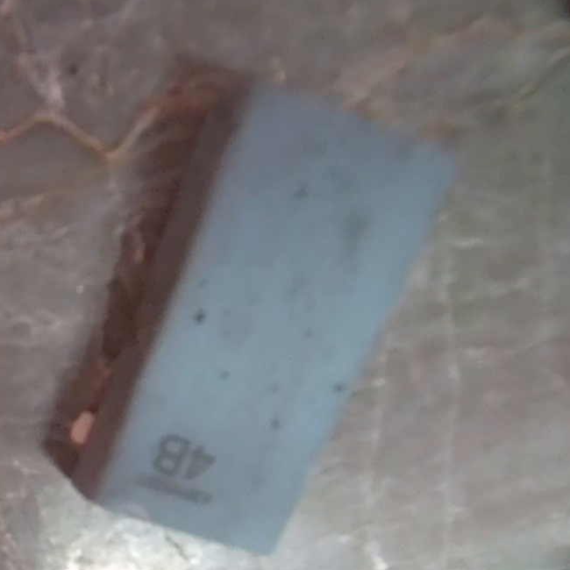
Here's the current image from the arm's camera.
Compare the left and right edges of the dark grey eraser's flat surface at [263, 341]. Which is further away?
Right
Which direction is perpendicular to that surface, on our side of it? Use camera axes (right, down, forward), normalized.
[0.53, 0.02, -0.85]
